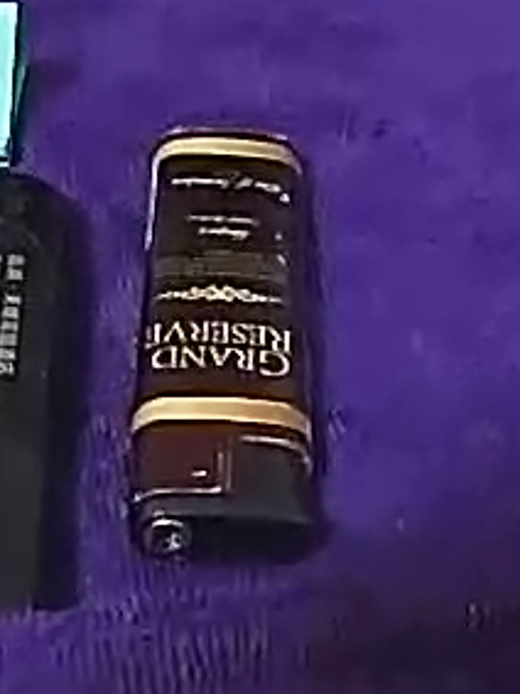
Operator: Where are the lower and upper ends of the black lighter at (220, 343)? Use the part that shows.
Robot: (213, 557) and (232, 130)
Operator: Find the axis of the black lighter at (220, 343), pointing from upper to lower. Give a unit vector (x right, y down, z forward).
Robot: x=-0.01, y=0.71, z=-0.71
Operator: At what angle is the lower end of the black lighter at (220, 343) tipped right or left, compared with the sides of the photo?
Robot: Left by 3°
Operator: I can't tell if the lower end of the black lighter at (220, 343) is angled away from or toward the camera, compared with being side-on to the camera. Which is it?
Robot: Toward
